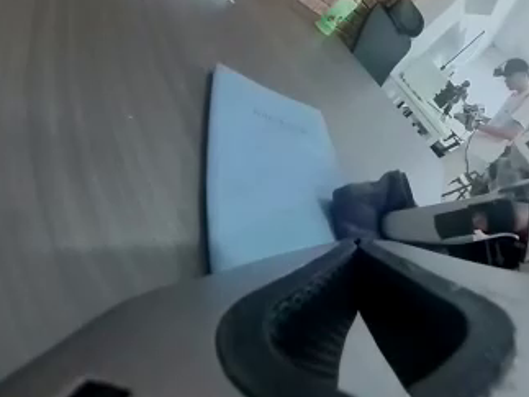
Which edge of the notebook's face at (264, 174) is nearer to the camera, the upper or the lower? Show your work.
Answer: Normal (right, down, forward): [0.51, -0.46, -0.73]
Result: Lower.
